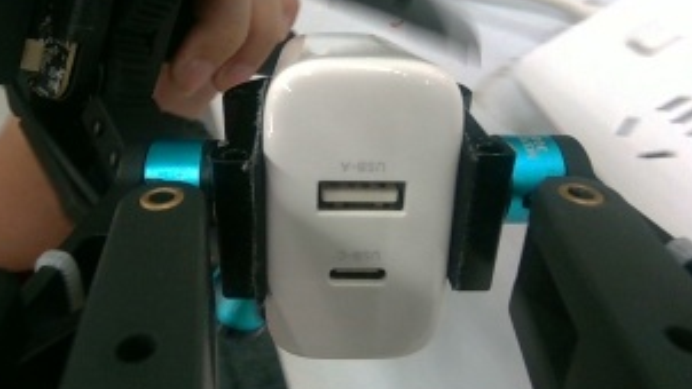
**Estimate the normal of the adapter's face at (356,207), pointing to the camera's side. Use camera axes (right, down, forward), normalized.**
(0.07, 0.37, -0.93)

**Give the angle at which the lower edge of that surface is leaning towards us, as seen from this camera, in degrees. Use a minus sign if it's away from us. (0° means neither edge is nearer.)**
-23

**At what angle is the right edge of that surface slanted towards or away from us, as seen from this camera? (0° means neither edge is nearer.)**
away from us by 6°

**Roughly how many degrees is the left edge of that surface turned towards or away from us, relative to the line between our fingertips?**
away from us by 1°

